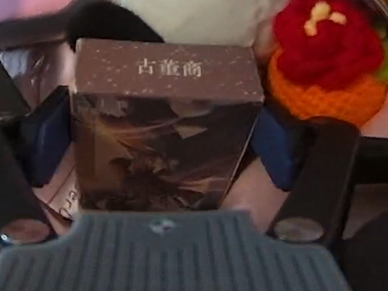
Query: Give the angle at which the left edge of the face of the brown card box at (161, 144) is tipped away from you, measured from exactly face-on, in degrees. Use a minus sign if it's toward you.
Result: 0
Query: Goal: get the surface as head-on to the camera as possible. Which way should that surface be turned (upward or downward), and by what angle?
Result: turn it 47° up
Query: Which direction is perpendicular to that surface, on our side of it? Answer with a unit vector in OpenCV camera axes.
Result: x=0.05, y=0.74, z=-0.67
